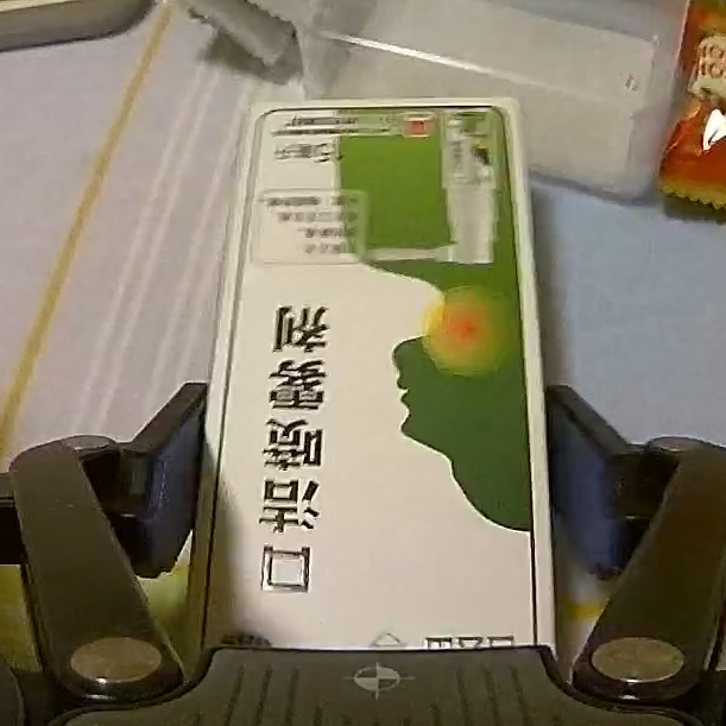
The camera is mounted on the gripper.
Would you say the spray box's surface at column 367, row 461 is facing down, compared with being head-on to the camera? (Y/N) N
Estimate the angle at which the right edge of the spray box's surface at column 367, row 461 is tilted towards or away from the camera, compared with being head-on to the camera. 4 degrees towards the camera.
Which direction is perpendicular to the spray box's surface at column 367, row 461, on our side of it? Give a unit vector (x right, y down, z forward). [-0.07, -0.44, -0.90]
